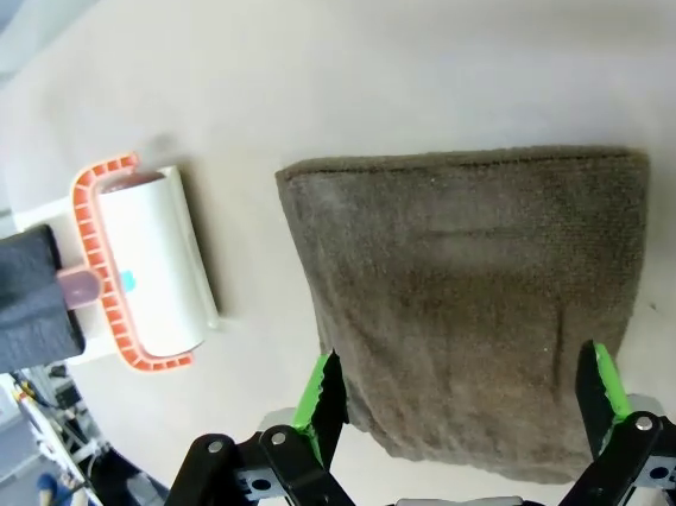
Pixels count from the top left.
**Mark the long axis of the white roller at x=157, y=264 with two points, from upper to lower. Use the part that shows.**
x=137, y=175 and x=183, y=352

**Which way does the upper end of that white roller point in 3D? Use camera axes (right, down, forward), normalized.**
x=-0.17, y=-0.95, z=-0.25

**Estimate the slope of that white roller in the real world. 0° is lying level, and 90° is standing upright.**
3 degrees

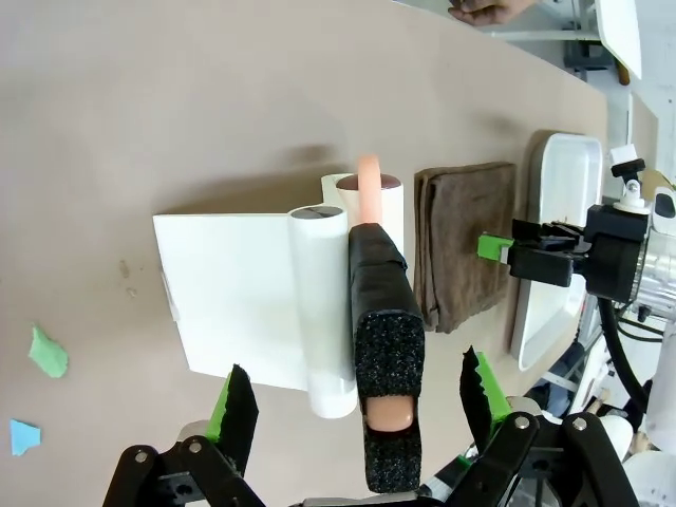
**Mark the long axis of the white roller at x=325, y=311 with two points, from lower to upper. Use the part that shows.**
x=336, y=417 and x=315, y=205

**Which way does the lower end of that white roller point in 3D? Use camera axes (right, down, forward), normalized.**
x=0.07, y=0.94, z=0.33

